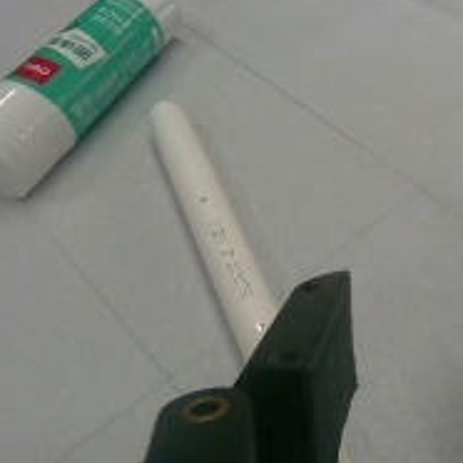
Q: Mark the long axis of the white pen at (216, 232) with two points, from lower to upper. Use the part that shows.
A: (269, 348) and (157, 103)
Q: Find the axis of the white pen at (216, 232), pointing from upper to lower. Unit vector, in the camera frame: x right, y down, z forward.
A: (0.29, 0.66, -0.70)
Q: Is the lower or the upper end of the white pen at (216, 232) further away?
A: upper
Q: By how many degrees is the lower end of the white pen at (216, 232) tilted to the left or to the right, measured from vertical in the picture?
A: 25° right
